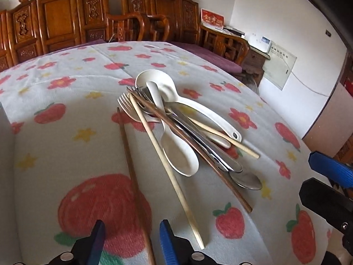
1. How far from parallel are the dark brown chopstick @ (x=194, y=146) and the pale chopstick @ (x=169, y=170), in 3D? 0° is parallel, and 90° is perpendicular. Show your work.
Ends: left (x=127, y=89); right (x=251, y=211)
Axis, right to left (right, down, forward): x=-0.68, y=-0.63, z=0.37
Other ends: upper (x=128, y=94); lower (x=203, y=249)
Other axis, lower to upper: x=-0.44, y=-0.73, z=0.53
Result: 17°
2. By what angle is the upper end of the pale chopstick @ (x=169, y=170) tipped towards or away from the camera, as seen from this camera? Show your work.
Ends: upper (x=128, y=94); lower (x=203, y=249)
Axis, lower to upper (right, down, forward): x=-0.44, y=-0.73, z=0.53
Result: 29° away
